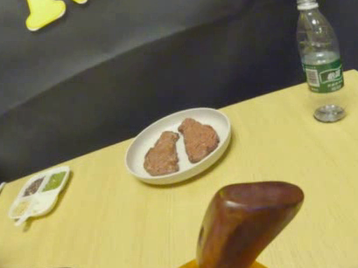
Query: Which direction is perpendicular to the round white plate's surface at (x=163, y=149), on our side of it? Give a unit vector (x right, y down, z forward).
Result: x=-0.42, y=-0.75, z=-0.51
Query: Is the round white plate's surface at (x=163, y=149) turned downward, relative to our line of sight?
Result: No
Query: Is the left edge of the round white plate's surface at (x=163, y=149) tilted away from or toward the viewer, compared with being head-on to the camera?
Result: Away
